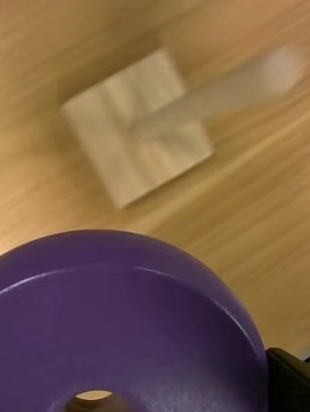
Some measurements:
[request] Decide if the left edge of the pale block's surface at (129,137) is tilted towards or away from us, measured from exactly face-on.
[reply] Towards.
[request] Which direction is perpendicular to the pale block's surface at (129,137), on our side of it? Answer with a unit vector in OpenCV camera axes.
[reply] [0.31, 0.09, -0.95]
